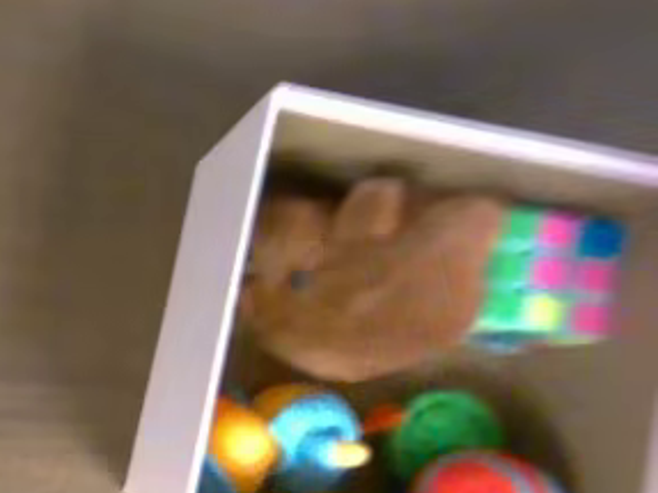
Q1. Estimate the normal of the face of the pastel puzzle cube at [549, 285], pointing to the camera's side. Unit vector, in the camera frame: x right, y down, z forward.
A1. x=0.42, y=-0.23, z=-0.88

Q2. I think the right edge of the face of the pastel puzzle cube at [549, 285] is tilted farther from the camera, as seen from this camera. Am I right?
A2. yes

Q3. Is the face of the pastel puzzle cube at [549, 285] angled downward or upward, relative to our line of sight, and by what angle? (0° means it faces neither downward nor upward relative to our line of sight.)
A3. 13 degrees up

